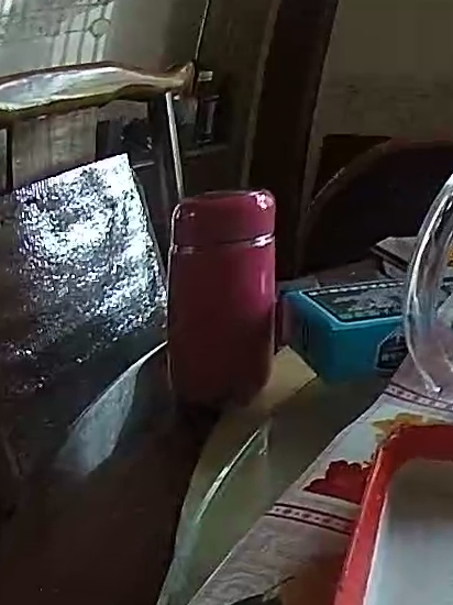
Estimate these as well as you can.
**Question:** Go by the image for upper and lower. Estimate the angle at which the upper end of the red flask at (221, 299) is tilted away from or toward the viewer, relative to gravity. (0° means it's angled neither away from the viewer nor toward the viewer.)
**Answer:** 6° away

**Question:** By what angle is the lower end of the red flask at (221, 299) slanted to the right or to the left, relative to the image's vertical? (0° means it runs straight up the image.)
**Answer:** 2° left

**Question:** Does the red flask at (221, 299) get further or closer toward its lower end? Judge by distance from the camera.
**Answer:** Further

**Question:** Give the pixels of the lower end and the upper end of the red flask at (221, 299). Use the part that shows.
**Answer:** (220, 409) and (228, 190)

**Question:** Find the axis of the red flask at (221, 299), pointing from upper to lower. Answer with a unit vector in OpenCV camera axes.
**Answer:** (0.04, 0.98, 0.19)

